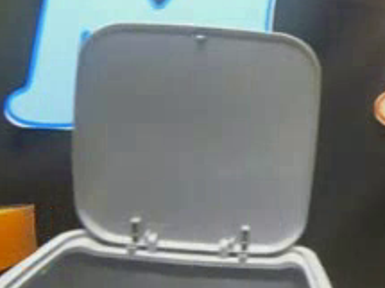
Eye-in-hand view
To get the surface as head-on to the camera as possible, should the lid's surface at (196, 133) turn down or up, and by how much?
turn it up by 10 degrees
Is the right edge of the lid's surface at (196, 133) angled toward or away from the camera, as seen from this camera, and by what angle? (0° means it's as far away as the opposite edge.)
toward the camera by 1 degree
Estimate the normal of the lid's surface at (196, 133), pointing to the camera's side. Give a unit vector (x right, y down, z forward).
x=-0.03, y=0.19, z=-0.98
